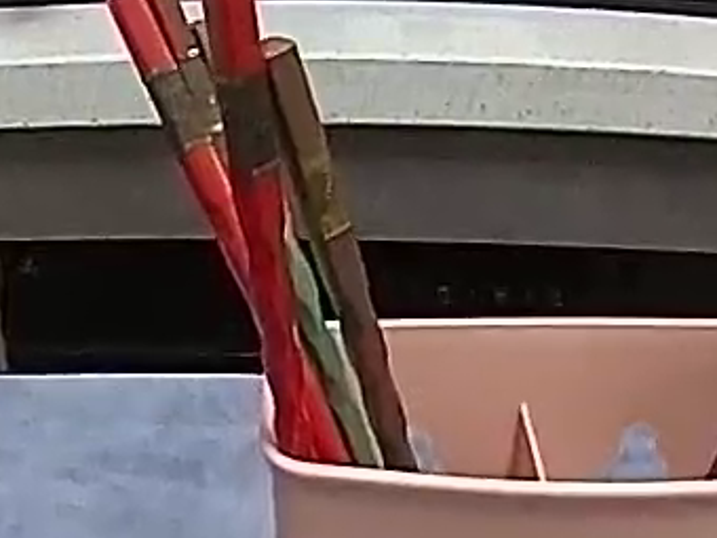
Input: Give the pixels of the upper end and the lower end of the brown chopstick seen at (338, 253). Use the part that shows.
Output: (271, 36) and (400, 471)
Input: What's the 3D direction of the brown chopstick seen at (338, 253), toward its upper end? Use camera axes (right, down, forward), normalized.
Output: [-0.23, -0.81, -0.54]
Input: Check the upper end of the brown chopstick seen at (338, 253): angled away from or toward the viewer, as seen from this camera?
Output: Toward.
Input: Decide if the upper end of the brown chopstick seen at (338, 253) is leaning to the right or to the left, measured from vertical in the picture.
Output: Left.
